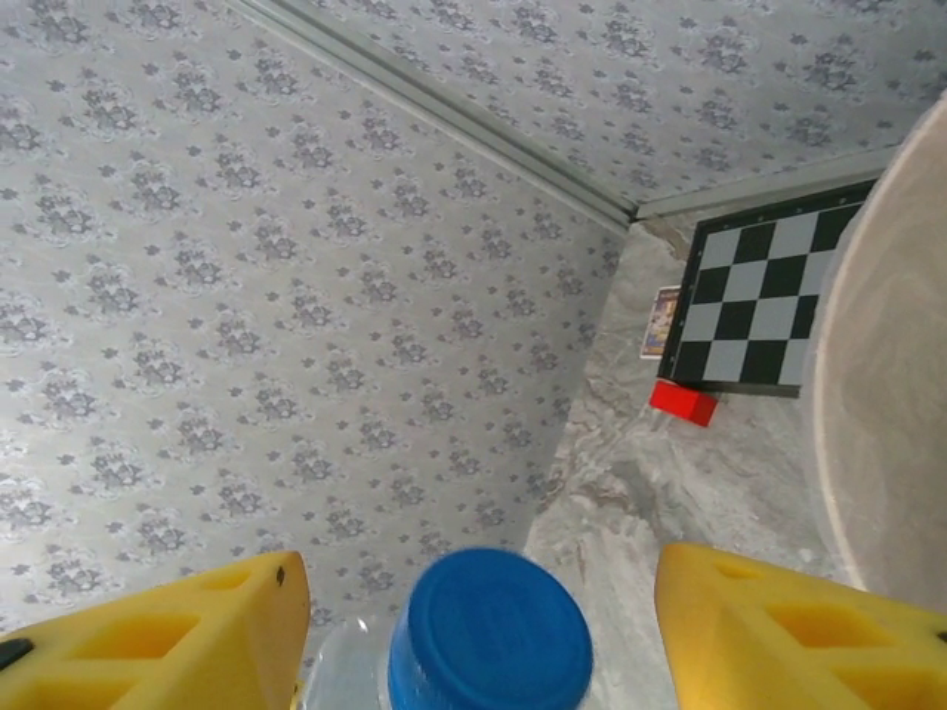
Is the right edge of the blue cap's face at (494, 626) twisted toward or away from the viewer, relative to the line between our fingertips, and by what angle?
away by 4 degrees
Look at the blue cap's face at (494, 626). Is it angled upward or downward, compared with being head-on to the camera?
up
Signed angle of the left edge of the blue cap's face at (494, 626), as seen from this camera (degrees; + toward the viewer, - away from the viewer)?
5
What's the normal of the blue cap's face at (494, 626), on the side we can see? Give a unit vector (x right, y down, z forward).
(0.05, -0.83, -0.55)
